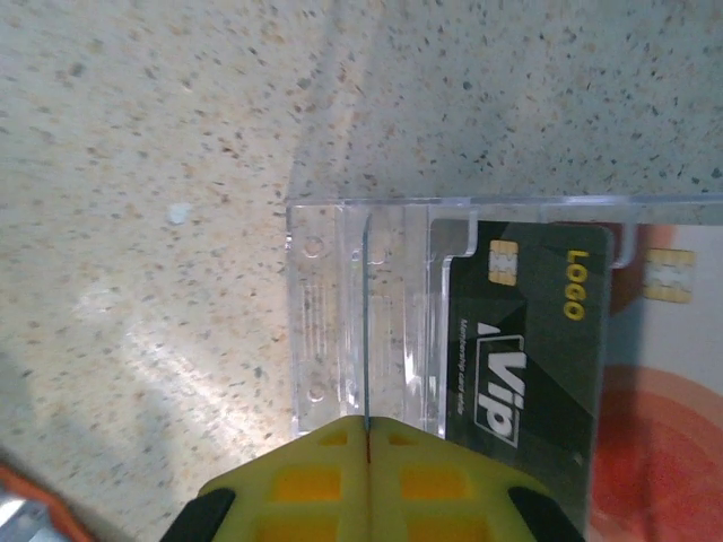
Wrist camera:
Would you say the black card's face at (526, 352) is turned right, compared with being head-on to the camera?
No

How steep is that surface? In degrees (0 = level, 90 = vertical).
49 deg

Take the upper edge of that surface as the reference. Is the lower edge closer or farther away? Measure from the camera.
Farther away

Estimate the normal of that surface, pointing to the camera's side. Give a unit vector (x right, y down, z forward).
[-0.73, 0.11, -0.67]

